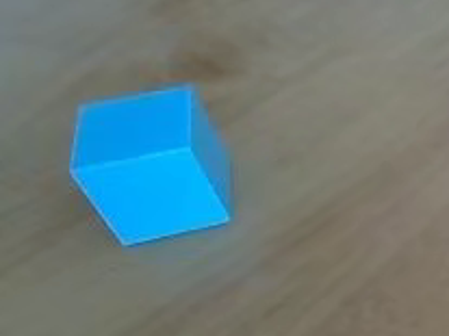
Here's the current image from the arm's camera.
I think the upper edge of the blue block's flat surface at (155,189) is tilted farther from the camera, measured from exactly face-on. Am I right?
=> No.
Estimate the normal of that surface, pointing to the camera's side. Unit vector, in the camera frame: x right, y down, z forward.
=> x=0.04, y=0.64, z=-0.77
